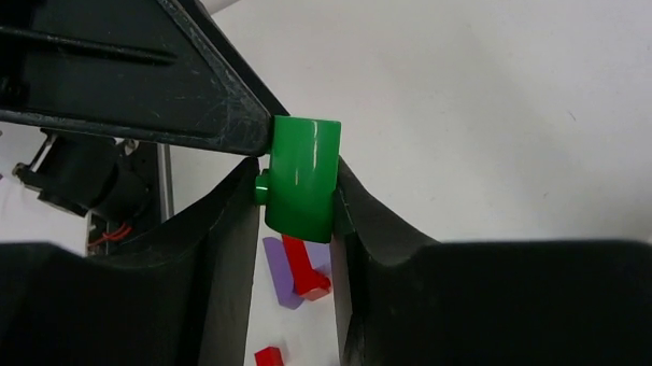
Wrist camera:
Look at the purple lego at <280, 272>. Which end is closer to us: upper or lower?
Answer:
lower
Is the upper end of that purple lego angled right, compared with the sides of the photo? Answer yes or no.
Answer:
no
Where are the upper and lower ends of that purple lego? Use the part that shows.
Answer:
<271, 235> and <291, 310>
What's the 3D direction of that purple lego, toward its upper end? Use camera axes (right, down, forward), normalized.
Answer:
(-0.31, -0.84, 0.44)
